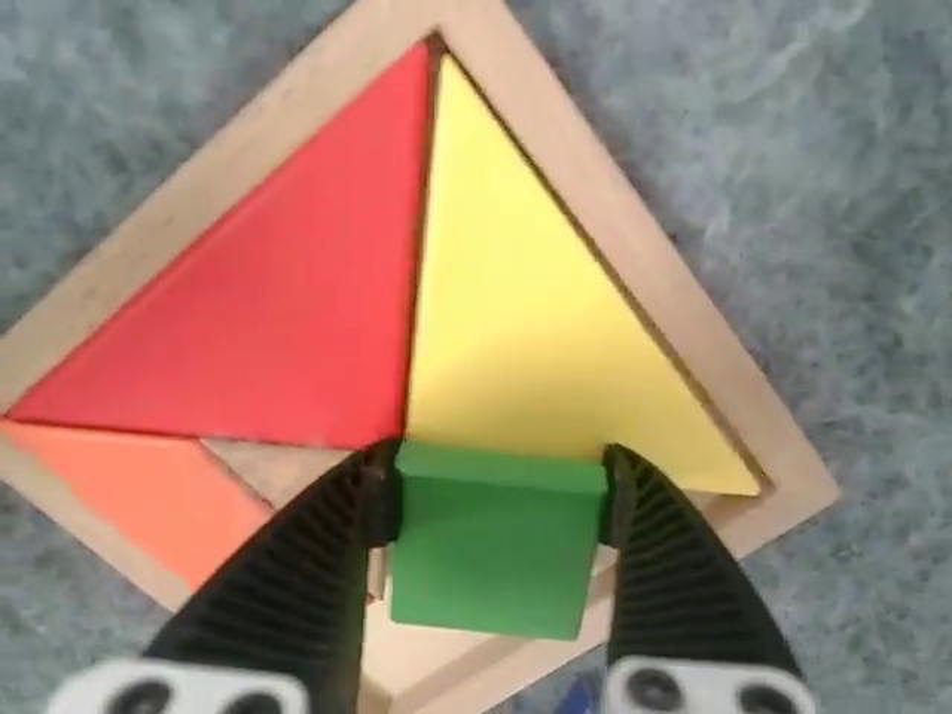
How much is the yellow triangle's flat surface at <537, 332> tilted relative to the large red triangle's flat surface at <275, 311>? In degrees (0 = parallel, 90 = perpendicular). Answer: 2°
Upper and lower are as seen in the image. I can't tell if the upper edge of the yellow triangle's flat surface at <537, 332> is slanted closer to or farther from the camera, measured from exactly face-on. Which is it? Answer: Closer to the camera
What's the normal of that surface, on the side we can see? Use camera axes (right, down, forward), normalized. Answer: x=0.01, y=0.38, z=-0.92
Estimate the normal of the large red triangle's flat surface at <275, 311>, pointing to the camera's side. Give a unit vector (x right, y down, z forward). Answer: x=-0.01, y=0.36, z=-0.93
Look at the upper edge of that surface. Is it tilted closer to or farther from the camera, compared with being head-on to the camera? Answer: Closer to the camera
